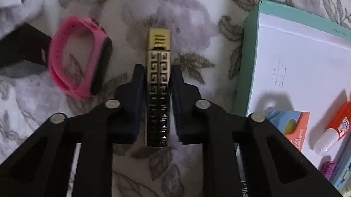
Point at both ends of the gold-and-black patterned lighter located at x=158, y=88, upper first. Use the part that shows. x=158, y=28 and x=157, y=146
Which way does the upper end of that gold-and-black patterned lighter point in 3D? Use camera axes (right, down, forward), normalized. (-0.01, -1.00, -0.07)
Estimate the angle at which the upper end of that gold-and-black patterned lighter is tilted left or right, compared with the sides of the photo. 0 degrees
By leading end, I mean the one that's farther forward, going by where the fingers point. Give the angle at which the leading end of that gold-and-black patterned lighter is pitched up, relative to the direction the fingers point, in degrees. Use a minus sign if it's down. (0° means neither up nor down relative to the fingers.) 55
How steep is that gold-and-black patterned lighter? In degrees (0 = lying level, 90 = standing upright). 4 degrees
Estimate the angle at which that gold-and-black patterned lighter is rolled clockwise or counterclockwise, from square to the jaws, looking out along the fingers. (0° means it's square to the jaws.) 1 degree clockwise
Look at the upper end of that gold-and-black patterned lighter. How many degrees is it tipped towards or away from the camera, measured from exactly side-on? 1 degree towards
